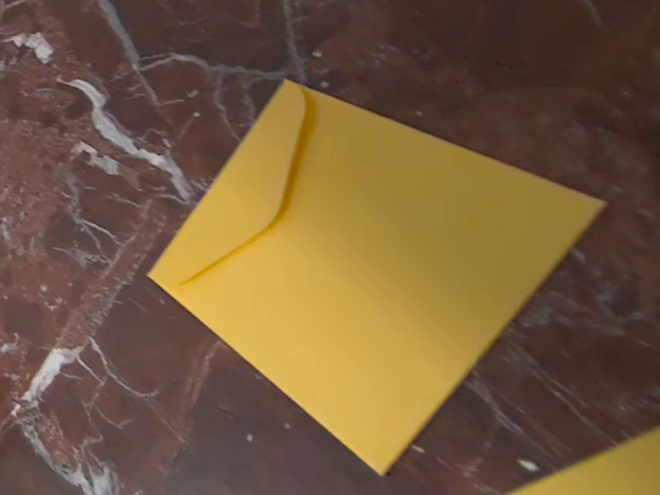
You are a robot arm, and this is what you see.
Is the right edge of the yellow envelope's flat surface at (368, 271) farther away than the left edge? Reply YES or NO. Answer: NO
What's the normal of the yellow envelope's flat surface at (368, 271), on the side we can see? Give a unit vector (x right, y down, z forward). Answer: (-0.36, -0.29, -0.89)
